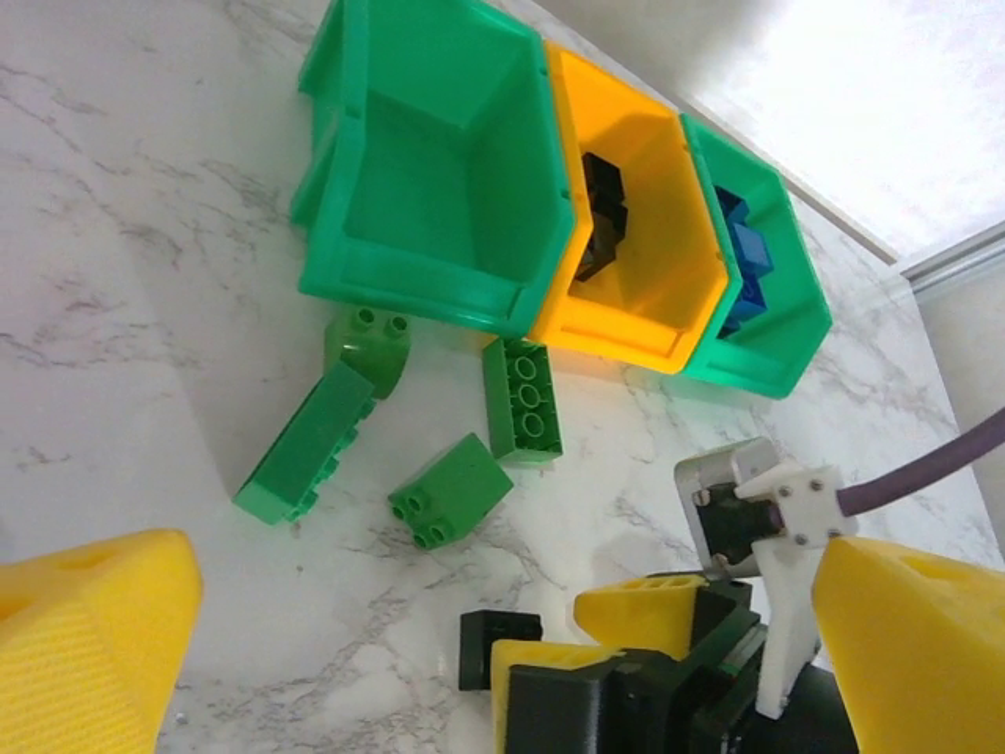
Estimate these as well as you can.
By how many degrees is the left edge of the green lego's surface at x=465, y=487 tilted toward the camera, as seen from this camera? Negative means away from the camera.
31
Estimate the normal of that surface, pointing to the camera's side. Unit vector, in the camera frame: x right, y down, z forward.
(0.55, -0.39, -0.74)
